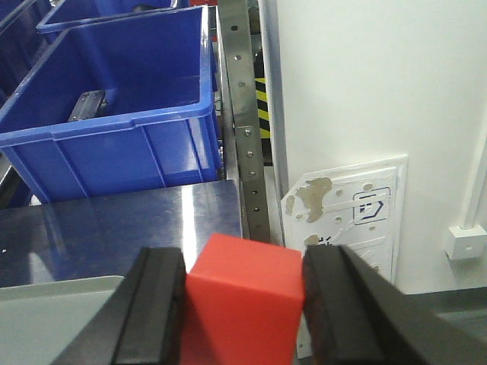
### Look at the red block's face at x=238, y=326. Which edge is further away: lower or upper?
lower

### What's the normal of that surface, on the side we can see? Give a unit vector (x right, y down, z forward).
[0.02, 0.32, -0.95]

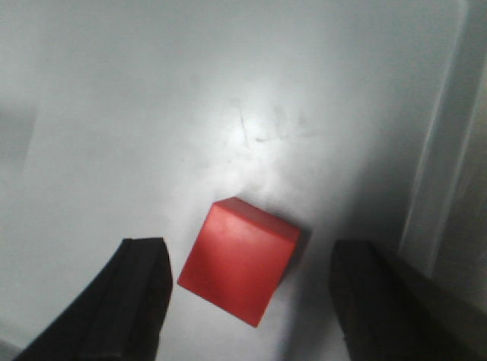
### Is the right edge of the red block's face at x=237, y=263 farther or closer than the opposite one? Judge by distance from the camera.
closer

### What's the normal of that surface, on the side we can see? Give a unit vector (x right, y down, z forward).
[-0.22, 0.00, -0.98]

